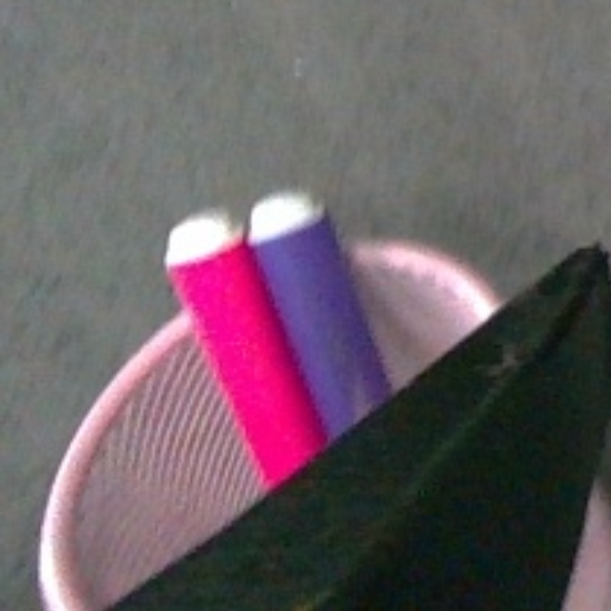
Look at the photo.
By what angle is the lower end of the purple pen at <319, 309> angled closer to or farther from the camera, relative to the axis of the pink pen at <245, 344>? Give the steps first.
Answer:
Ends: lower <361, 426>; upper <278, 193>
Axis, upper to lower (right, down, forward): [0.33, 0.88, 0.33]
Other ends: lower <299, 472>; upper <191, 217>
Other axis, upper to lower: [0.36, 0.88, 0.31]
Result: 1° farther from the camera.
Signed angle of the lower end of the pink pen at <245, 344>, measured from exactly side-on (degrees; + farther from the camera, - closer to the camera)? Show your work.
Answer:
Ends: lower <299, 472>; upper <191, 217>
Axis, upper to lower (right, down, forward): [0.36, 0.88, 0.31]
Result: 19
